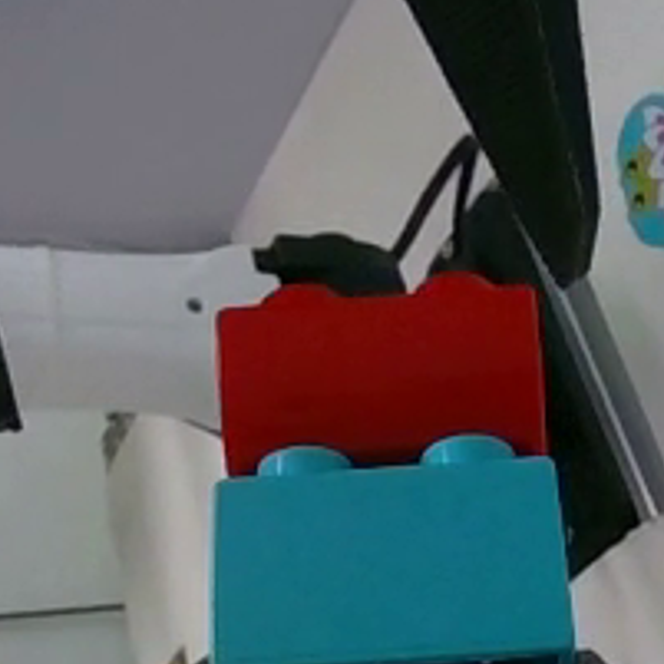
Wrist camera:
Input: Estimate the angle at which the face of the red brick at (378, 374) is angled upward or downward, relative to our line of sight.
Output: 2 deg upward.
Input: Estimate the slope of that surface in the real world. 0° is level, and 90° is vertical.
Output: 56 deg.
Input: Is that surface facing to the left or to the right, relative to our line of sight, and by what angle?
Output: 4 deg to the left.
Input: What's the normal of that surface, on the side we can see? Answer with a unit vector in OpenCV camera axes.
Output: [-0.10, -0.07, -0.99]
